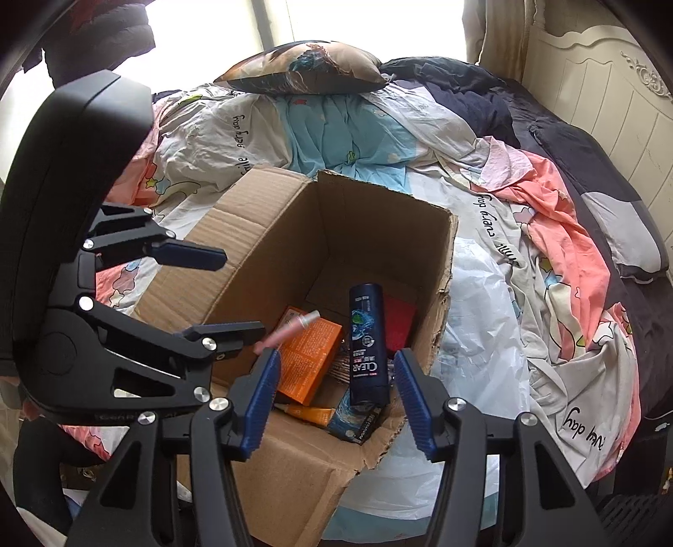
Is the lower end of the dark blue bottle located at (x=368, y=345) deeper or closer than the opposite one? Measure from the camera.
Closer.

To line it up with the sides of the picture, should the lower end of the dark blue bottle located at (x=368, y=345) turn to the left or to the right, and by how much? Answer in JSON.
{"turn": "left", "degrees": 2}

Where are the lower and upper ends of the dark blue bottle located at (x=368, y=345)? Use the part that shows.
(x=369, y=407) and (x=365, y=283)

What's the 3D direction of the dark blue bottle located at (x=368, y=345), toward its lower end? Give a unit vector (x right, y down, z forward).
[0.00, 0.88, -0.48]

